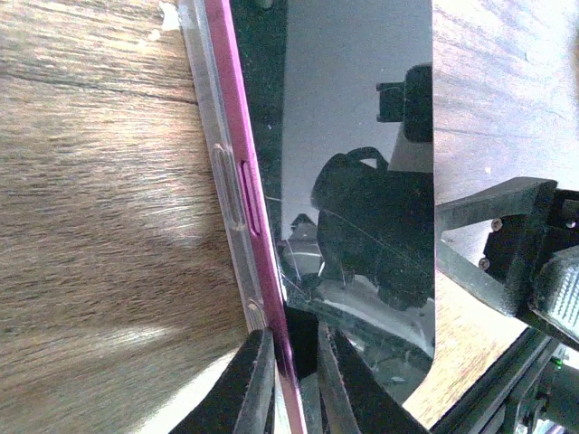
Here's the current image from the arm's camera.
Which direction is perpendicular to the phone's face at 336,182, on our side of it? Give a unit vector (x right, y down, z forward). (0.54, 0.15, -0.83)
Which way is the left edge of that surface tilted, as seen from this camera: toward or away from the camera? Toward the camera
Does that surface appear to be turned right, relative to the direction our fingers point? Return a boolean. True
